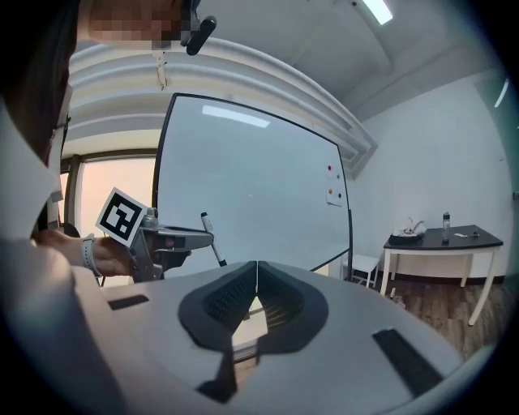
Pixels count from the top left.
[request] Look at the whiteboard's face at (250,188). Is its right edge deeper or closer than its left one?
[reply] Deeper
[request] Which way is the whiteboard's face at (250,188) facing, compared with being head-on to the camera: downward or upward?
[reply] Up
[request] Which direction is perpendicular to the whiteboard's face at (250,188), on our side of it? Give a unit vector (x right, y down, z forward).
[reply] x=0.45, y=-0.08, z=-0.89
